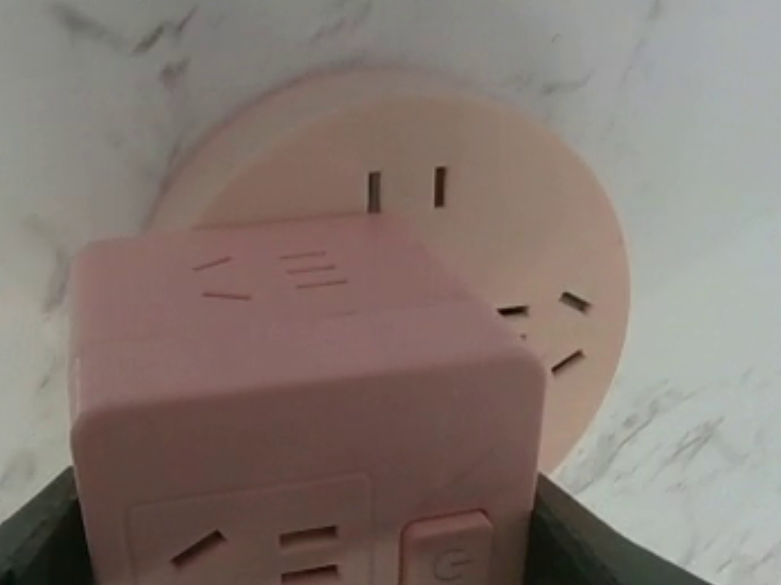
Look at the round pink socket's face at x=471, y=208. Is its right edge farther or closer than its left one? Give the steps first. Normal (right, down, forward): x=0.31, y=0.30, z=-0.90
Result: Farther.
